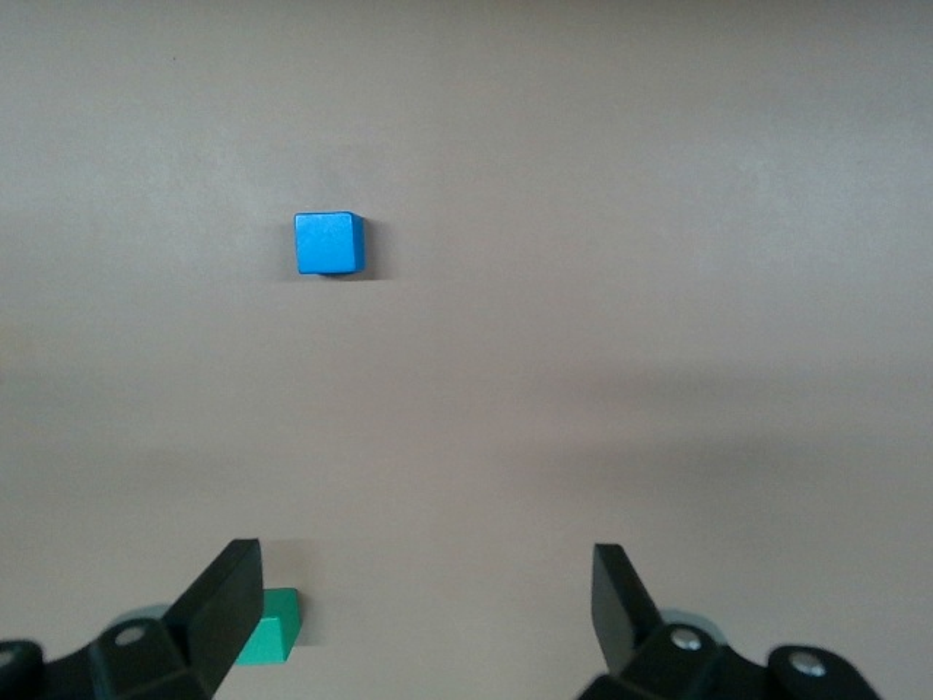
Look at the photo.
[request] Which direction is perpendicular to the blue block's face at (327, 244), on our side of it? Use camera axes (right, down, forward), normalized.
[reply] [0.06, 0.29, -0.95]
